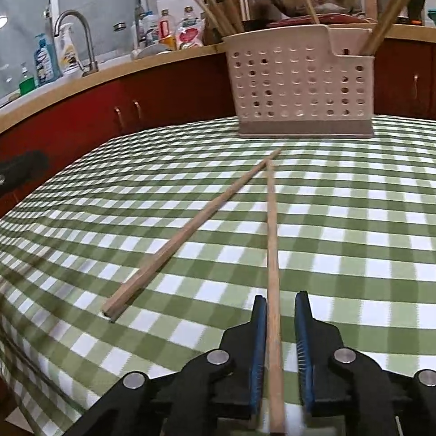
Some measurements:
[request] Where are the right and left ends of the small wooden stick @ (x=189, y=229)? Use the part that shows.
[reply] (x=279, y=149) and (x=105, y=315)
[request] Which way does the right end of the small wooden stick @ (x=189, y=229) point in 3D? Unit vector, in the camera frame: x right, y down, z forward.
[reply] x=0.55, y=-0.54, z=0.64
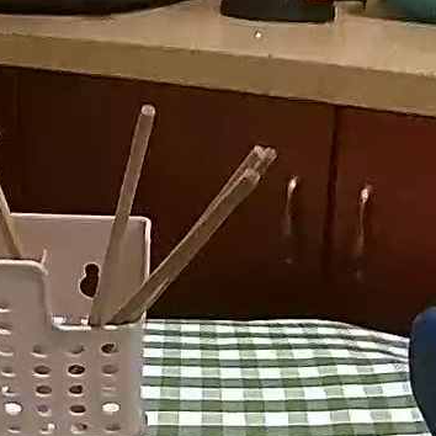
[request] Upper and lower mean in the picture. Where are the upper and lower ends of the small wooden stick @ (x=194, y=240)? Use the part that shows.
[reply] (x=271, y=148) and (x=115, y=331)
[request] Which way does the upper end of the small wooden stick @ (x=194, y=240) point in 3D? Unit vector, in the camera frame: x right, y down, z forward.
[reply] x=0.52, y=-0.62, z=-0.59
